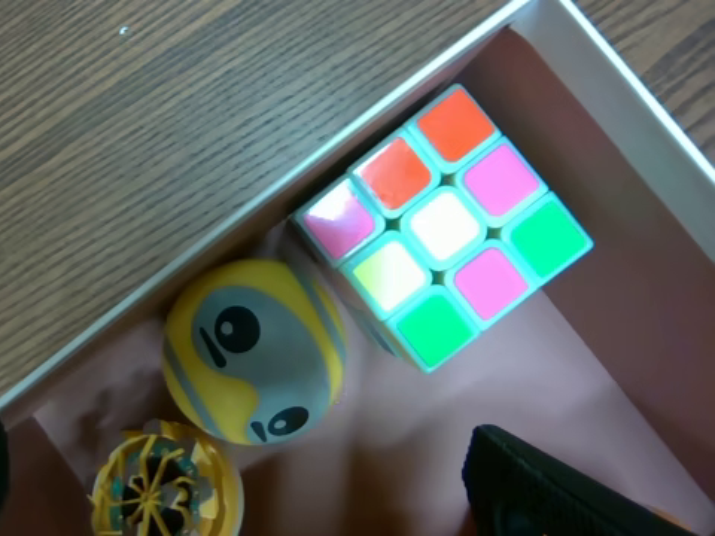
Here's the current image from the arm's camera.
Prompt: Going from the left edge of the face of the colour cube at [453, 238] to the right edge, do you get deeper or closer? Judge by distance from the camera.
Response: deeper

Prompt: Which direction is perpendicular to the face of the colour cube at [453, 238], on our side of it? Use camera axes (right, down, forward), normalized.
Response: [0.17, 0.01, -0.98]

